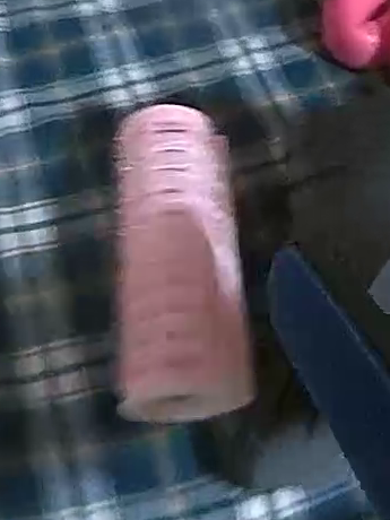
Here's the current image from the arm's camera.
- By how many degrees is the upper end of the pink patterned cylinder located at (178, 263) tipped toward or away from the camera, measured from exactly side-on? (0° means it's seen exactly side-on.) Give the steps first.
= Ends: upper (168, 104); lower (182, 422)
Axis, lower to upper (right, down, forward): (-0.07, -0.89, 0.45)
Result: 28° away from the camera
